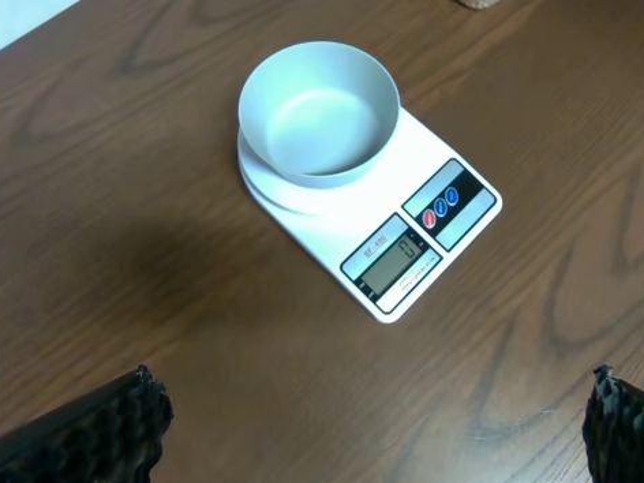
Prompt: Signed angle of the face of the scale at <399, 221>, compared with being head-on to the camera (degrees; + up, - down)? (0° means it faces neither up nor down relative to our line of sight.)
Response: 18

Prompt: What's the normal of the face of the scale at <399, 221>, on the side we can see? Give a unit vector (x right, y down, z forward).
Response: (0.00, -0.26, -0.97)

